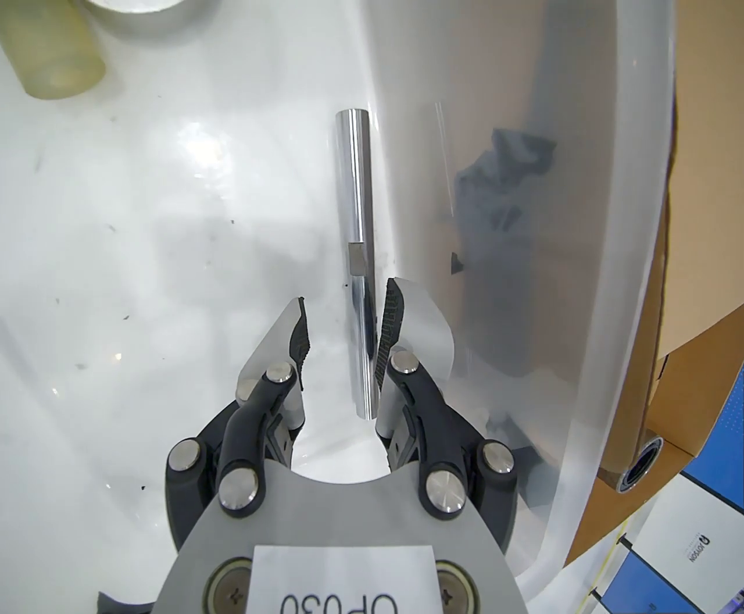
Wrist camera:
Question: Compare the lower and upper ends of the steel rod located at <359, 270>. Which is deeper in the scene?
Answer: The lower end.

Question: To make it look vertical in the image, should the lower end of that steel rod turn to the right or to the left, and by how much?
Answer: Turn it 2 deg to the left.

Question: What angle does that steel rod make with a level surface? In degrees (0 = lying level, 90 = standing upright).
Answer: 1 deg.

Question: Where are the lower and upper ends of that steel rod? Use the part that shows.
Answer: <364, 419> and <352, 108>

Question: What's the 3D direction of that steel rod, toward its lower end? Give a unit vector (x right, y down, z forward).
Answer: (0.02, 0.93, 0.36)

